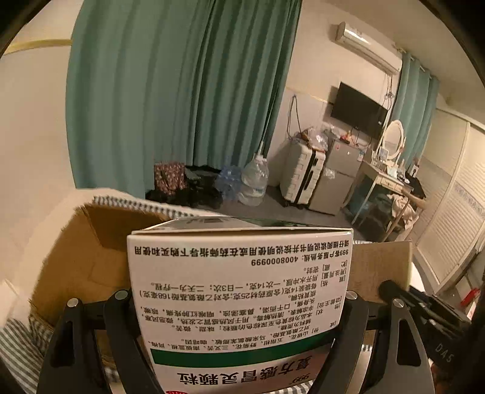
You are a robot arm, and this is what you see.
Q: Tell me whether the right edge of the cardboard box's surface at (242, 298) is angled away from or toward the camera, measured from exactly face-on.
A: Away.
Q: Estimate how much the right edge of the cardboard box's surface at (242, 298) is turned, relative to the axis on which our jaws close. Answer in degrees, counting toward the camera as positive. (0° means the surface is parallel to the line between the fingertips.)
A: -9
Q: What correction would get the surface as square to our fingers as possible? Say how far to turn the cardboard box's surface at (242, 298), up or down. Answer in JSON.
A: {"turn": "down", "degrees": 20}
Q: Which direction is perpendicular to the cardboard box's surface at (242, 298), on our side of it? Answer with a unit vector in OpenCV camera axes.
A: x=0.21, y=-0.13, z=-0.97
